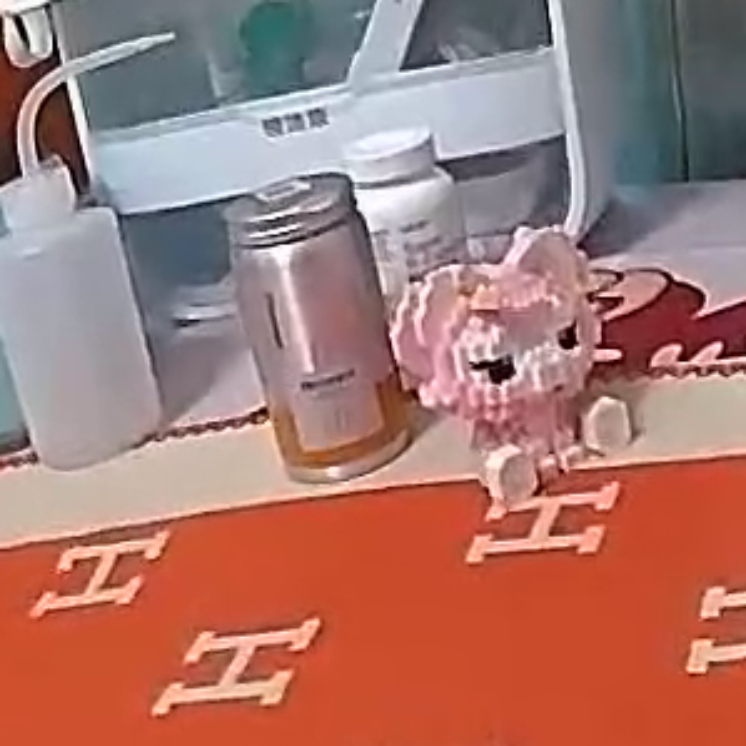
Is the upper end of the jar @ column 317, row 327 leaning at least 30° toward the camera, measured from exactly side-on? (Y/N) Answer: N
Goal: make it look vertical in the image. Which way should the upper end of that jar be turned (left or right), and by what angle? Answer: turn it right by 13°
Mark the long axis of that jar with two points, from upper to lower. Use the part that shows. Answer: column 285, row 181 and column 352, row 474
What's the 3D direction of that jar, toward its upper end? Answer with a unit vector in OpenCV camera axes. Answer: [-0.23, -0.93, -0.29]
